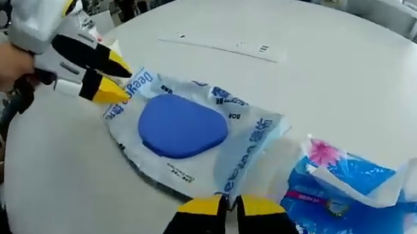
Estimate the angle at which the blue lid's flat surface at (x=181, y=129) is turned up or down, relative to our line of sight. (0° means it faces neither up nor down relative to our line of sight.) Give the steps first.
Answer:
Normal (right, down, forward): (-0.13, -0.67, -0.73)
Result: 40° up
